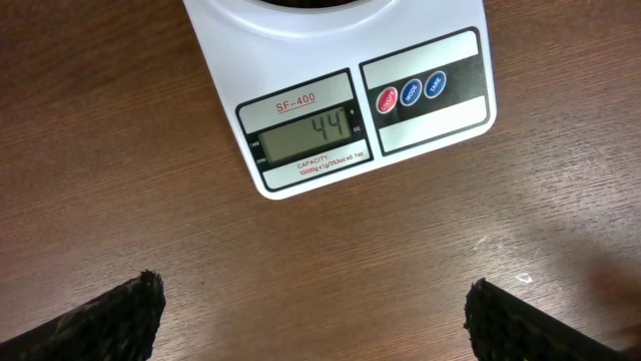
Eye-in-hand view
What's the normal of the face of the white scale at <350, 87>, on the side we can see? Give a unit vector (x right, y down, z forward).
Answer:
[0.06, 0.31, -0.95]
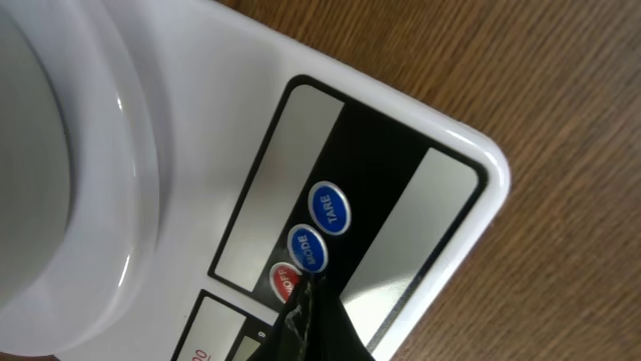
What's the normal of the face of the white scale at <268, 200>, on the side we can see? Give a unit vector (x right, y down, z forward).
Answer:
[-0.21, 0.22, -0.95]
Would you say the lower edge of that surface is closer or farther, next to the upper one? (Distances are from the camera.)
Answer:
farther
